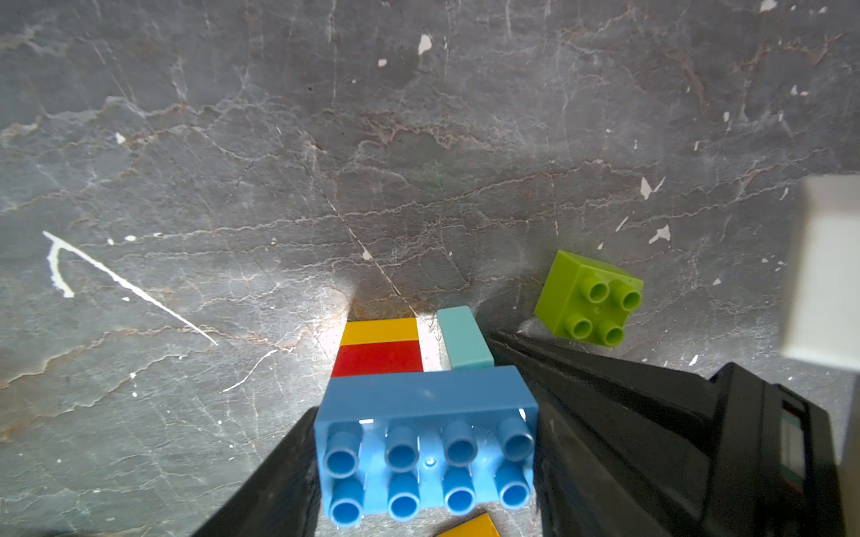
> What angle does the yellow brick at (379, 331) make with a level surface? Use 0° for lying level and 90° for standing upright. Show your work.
Ends: right (417, 329); left (340, 334)
Axis, left to right (right, down, forward): x=0.99, y=-0.04, z=0.10
Up: x=0.12, y=0.35, z=-0.93
Result: 1°
